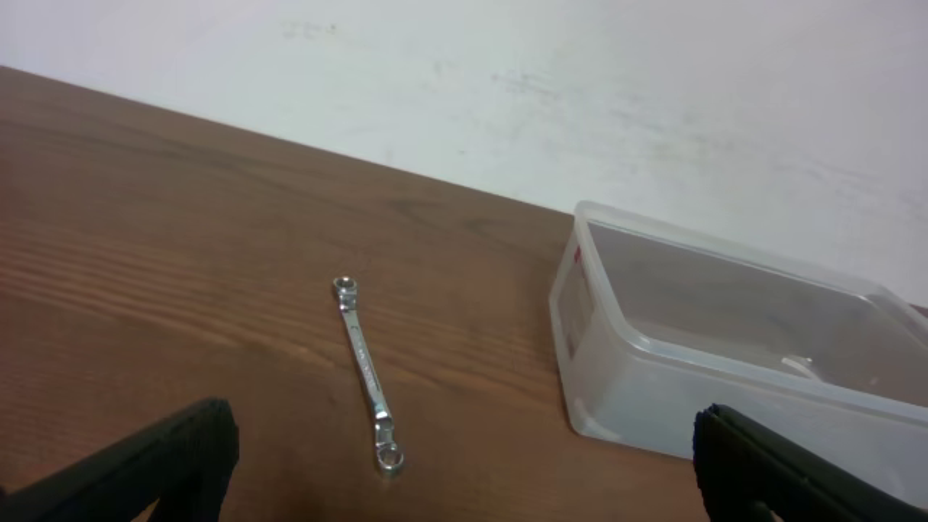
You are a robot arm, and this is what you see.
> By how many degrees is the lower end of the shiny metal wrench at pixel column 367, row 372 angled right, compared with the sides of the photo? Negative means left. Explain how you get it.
Ends: lower column 397, row 473; upper column 339, row 277
Result: 16
